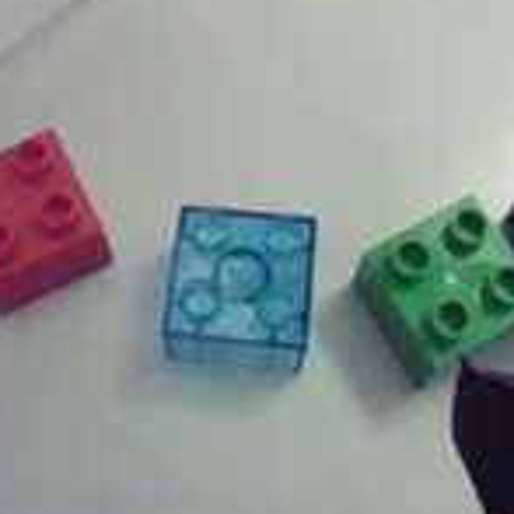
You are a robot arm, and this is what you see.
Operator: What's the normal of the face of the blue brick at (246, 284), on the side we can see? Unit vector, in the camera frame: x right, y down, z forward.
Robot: x=0.04, y=-0.38, z=-0.93
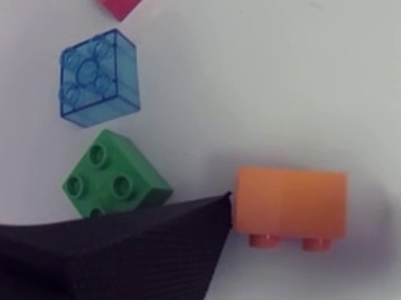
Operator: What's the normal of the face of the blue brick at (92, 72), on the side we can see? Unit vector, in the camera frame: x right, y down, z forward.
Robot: x=-0.34, y=-0.14, z=-0.93
